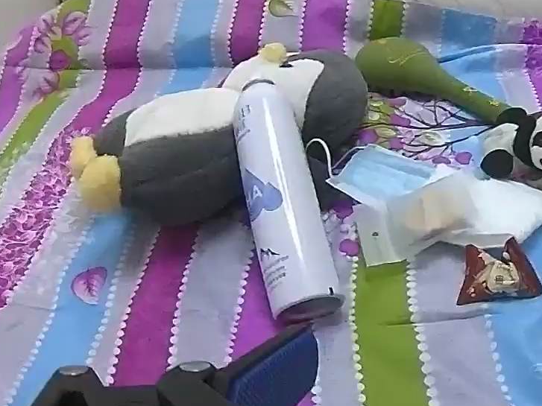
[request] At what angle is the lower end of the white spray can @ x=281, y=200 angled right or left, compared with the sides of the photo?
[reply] 11° right
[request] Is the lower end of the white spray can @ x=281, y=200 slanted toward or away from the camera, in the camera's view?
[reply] Toward the camera
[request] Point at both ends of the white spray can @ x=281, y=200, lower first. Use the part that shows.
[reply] x=308, y=320 and x=260, y=78
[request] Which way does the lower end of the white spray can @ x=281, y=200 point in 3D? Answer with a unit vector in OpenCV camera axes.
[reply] [0.17, 0.86, -0.48]
